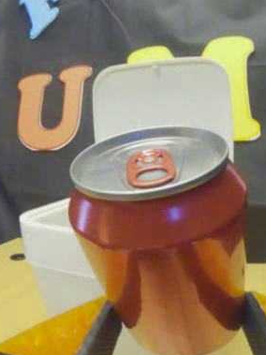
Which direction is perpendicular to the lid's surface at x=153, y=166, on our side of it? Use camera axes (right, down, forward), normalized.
x=-0.23, y=-0.80, z=-0.55
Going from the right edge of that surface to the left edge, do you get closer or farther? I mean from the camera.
farther
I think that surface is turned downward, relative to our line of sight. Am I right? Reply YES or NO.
NO
